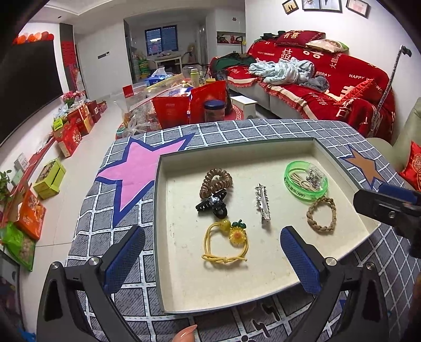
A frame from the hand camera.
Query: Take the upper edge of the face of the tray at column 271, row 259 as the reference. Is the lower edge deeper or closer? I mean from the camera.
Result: closer
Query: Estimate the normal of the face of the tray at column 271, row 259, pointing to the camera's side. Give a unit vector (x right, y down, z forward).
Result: x=-0.05, y=-0.73, z=-0.68
